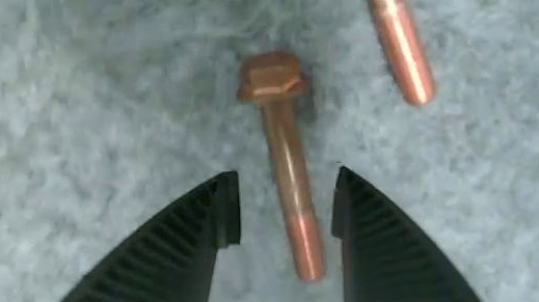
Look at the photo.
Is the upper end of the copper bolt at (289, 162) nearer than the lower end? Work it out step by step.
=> Ends: upper (267, 52); lower (312, 281)
Axis, lower to upper (right, down, forward): (-0.19, -0.87, -0.45)
Result: Yes
